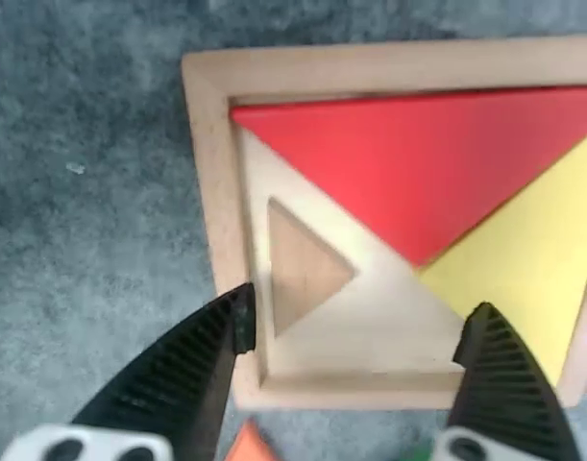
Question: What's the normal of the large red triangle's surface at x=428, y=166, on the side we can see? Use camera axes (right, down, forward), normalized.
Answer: [-0.04, 0.46, -0.88]

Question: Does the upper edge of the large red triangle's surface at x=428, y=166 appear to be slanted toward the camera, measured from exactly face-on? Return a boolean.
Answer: True

